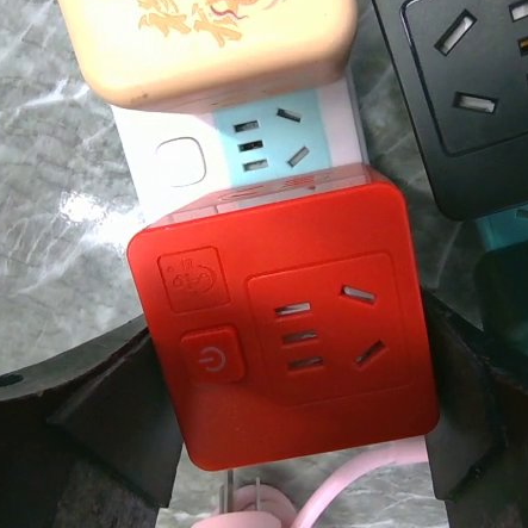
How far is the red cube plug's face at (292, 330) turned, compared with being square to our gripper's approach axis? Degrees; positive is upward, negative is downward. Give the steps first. Normal (right, down, forward): (-0.13, 0.28, -0.95)
Fingers: (0.09, -0.80, 0.59)
Result: 37
